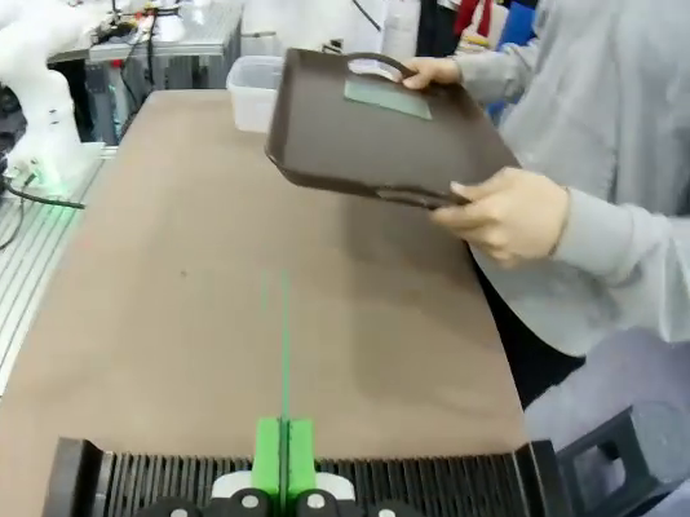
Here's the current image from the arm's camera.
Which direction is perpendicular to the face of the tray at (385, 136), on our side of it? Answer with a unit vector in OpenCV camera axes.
x=0.26, y=-0.69, z=-0.67
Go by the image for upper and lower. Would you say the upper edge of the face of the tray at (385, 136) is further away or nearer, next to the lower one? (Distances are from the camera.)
Further away
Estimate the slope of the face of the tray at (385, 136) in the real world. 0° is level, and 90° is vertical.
7°
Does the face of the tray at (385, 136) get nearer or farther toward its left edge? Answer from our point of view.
Nearer
